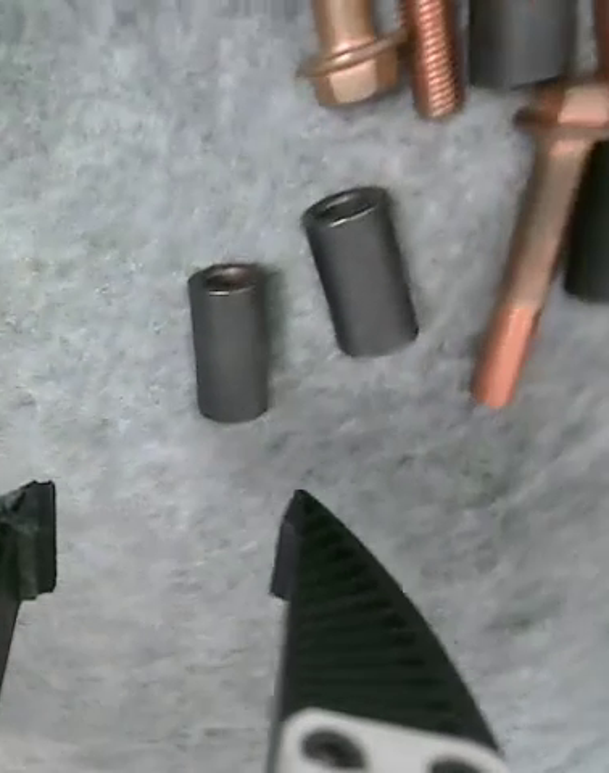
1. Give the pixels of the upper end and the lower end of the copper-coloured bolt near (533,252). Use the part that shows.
(579,80) and (490,406)
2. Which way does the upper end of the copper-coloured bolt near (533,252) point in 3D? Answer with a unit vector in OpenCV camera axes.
x=0.08, y=-0.83, z=-0.55
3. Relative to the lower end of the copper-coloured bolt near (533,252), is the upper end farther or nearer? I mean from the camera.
nearer
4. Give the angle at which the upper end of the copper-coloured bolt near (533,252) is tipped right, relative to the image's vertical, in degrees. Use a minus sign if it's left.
15
